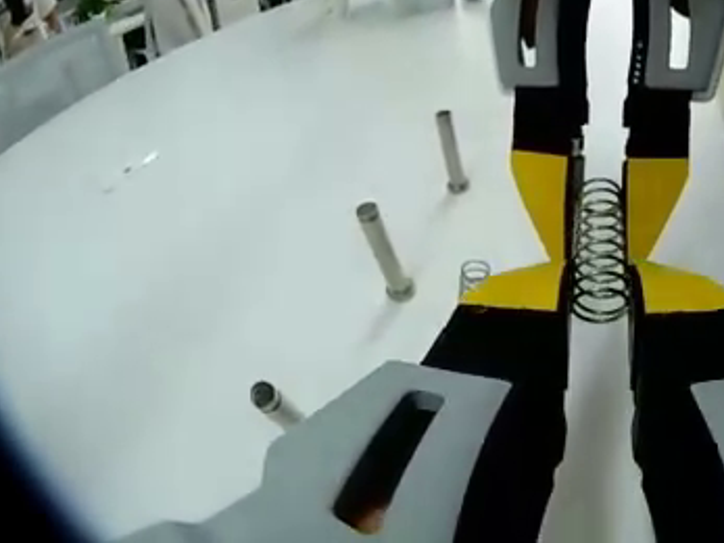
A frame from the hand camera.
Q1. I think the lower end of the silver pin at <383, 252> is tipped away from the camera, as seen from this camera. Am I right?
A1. Yep

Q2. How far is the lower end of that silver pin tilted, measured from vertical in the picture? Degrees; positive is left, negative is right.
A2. -24

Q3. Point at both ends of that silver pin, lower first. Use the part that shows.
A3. <406, 300> and <363, 203>

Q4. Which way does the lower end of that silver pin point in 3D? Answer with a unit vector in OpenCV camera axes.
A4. [0.32, 0.66, 0.68]

